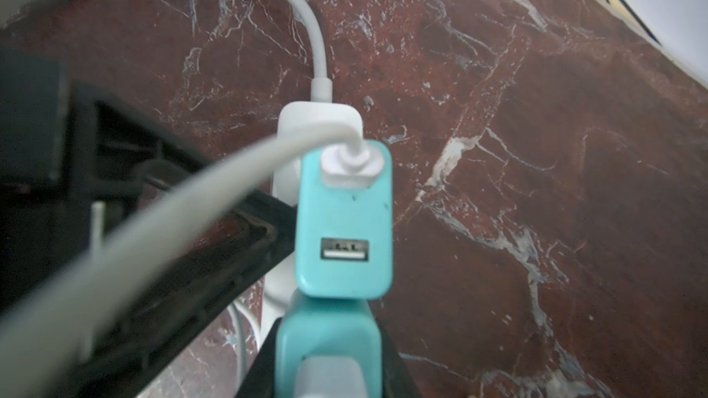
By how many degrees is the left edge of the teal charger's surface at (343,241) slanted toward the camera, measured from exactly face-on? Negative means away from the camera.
5
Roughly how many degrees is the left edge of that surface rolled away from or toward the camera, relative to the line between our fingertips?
Toward by 1°
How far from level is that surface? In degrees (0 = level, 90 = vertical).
3°
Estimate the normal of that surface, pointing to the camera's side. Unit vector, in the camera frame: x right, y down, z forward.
x=0.13, y=-0.14, z=-0.98
